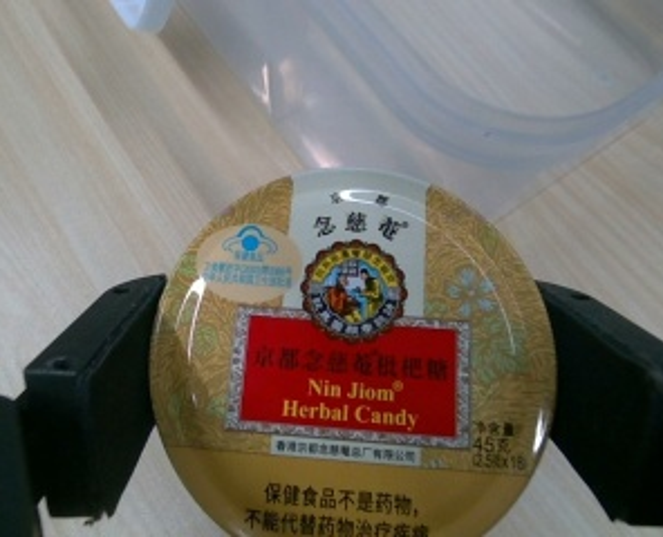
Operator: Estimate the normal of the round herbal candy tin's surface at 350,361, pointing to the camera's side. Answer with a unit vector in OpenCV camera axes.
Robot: (0.02, -0.20, -0.98)
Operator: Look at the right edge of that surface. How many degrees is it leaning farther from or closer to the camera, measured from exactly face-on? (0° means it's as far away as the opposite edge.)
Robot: farther from the camera by 3°
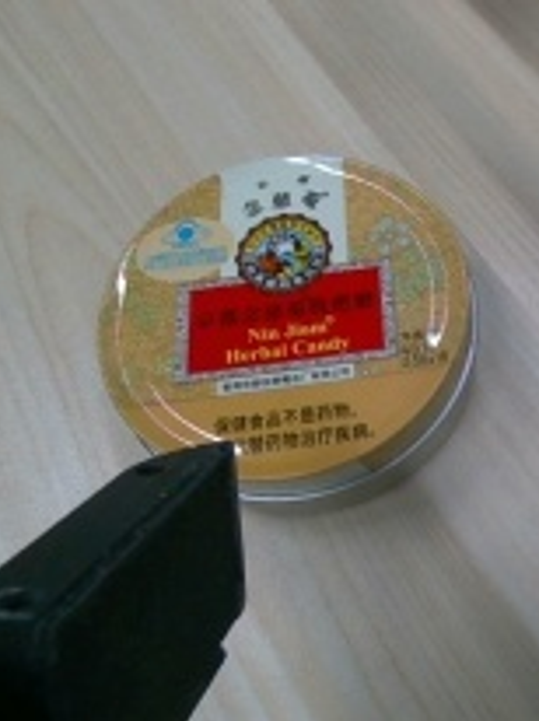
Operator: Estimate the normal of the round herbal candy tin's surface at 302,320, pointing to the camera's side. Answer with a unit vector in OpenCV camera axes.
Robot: (-0.29, -0.45, -0.85)
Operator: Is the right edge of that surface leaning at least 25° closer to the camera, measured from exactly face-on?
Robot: nope
